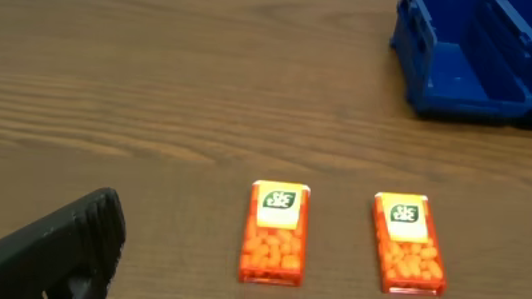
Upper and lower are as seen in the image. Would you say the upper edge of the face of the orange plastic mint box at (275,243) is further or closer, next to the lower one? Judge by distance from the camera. Further.
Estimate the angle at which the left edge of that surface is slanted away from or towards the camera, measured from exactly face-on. 2 deg away from the camera.
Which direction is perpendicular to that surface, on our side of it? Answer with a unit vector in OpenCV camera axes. x=-0.03, y=-0.64, z=-0.77
